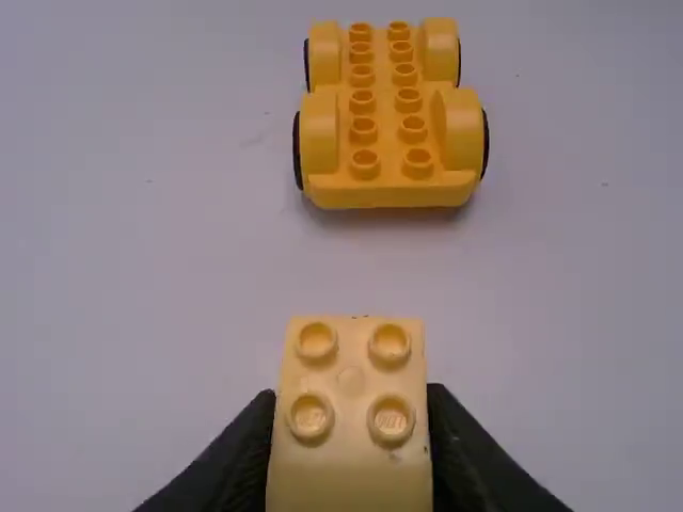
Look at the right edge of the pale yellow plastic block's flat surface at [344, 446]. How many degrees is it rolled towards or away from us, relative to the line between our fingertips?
towards by 1 deg

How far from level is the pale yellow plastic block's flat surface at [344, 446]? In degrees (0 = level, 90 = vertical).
3 deg

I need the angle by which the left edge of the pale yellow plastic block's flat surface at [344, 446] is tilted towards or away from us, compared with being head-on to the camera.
away by 2 deg

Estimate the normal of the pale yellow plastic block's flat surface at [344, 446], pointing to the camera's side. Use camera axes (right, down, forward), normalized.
(-0.03, -0.53, -0.85)

